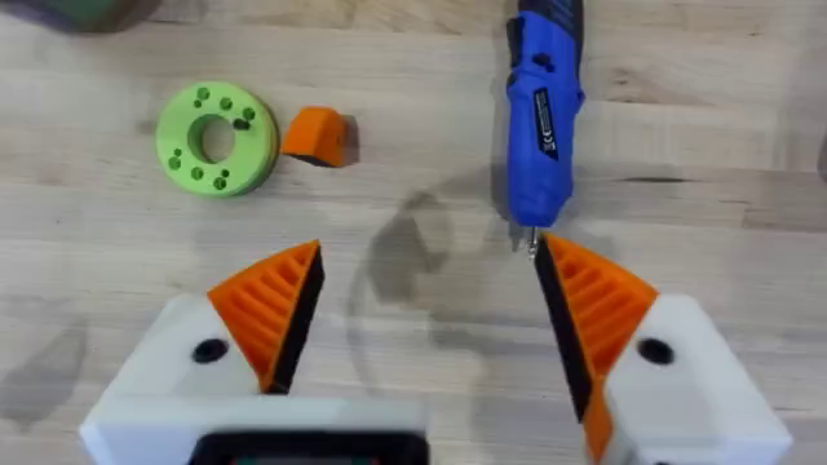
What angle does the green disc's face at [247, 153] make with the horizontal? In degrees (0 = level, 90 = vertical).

1 degree

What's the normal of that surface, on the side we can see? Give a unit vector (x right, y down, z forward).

[-0.06, 0.05, -1.00]

